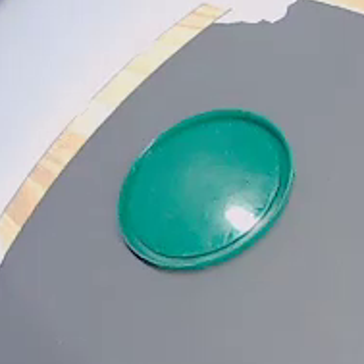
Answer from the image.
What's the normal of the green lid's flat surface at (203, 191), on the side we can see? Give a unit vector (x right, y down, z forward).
(-0.32, -0.48, -0.82)

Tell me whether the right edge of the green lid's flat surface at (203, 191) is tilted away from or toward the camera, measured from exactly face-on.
toward the camera

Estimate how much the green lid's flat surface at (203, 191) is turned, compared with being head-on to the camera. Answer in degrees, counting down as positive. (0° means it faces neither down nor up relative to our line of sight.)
-29

